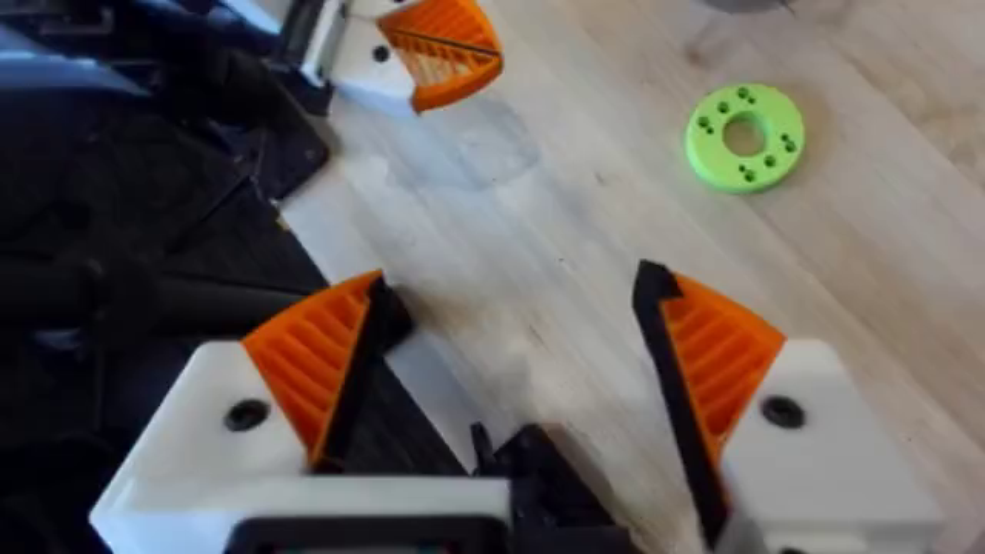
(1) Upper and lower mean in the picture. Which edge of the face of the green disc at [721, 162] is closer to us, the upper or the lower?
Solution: Lower.
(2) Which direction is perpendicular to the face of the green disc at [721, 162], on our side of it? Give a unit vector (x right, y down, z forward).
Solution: [-0.16, -0.16, -0.98]
